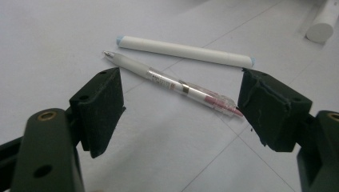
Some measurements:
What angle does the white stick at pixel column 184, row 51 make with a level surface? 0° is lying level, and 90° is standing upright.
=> 0°
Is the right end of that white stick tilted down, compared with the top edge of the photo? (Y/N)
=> Y
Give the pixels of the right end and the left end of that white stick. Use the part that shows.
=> column 254, row 63 and column 116, row 40
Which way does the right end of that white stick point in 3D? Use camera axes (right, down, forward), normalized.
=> (0.99, 0.17, -0.02)
